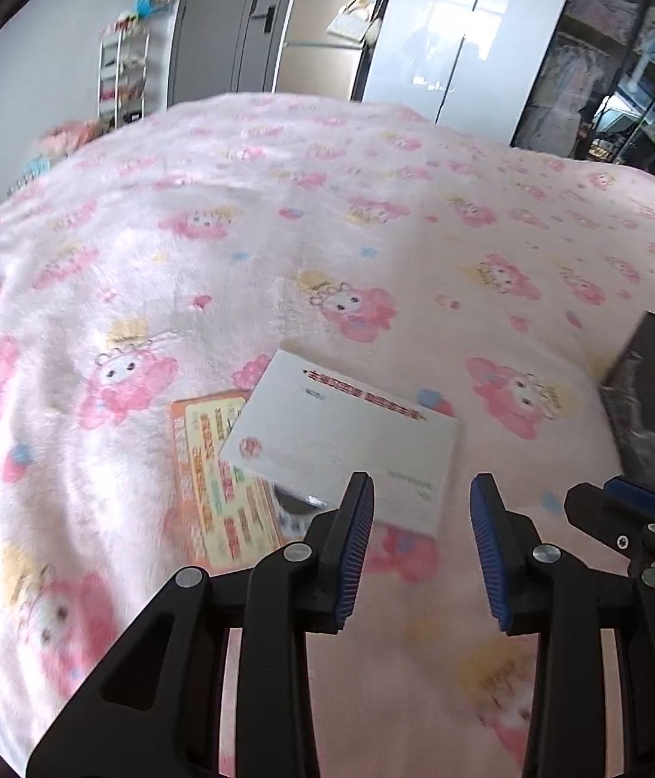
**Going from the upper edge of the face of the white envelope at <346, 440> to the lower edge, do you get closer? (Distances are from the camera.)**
yes

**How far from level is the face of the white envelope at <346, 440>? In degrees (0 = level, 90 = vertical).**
2°

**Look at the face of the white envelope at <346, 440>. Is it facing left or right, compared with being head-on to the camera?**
right

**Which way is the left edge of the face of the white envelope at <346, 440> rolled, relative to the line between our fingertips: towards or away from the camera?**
towards

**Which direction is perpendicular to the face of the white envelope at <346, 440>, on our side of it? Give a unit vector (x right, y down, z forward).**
[0.12, -0.59, -0.80]

